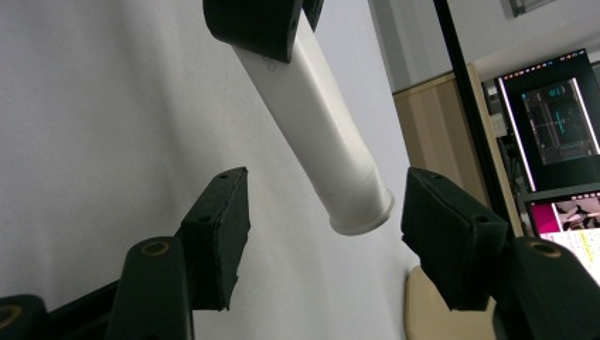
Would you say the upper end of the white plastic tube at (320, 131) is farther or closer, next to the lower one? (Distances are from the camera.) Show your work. Ends: upper (265, 28); lower (372, 229)
Axis, lower to upper (right, down, forward): x=-0.48, y=-0.82, z=-0.31
Result: closer
